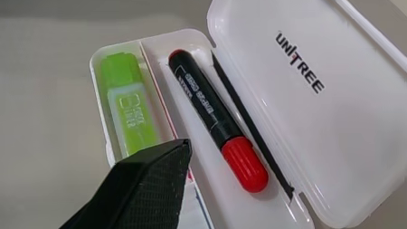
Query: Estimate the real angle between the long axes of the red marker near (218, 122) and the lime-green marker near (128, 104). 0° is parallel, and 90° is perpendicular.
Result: 6 degrees
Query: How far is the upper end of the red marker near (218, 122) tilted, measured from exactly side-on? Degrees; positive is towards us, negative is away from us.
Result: -37
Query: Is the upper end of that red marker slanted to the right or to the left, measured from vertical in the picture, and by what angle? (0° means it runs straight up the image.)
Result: left by 32 degrees
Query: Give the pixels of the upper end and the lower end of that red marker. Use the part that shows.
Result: (174, 51) and (261, 190)
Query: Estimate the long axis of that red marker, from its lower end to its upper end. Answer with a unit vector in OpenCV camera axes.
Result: [-0.40, -0.68, 0.61]
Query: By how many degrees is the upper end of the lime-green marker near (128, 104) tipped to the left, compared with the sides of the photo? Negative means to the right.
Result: 16
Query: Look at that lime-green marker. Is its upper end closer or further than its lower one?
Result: further
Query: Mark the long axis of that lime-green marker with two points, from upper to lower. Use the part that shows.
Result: (114, 54) and (142, 152)
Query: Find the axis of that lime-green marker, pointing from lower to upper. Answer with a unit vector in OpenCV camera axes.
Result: [-0.30, -0.71, 0.63]
